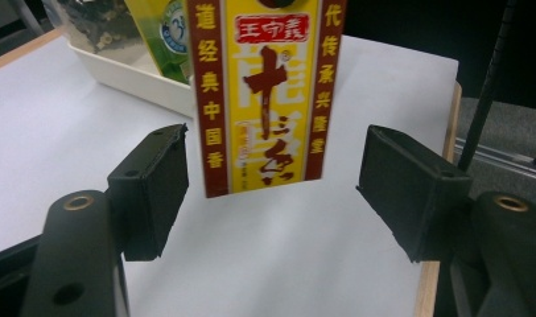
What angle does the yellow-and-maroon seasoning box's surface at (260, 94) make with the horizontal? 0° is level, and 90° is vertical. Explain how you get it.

Normal (right, down, forward): [0.25, 0.49, -0.84]
Up: [-0.01, -0.63, -0.77]
Result: 70°

